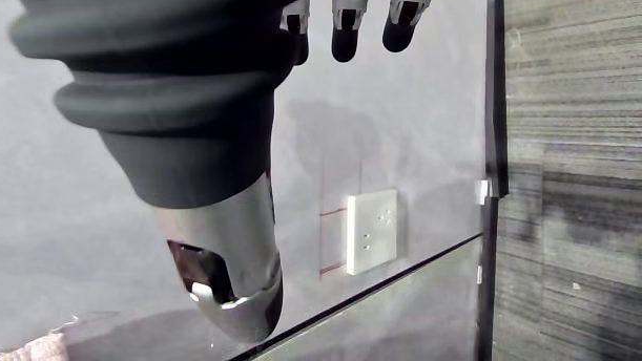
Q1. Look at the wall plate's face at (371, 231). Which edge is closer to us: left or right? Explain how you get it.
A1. Normal (right, down, forward): (0.70, 0.10, -0.71)
Result: Left.

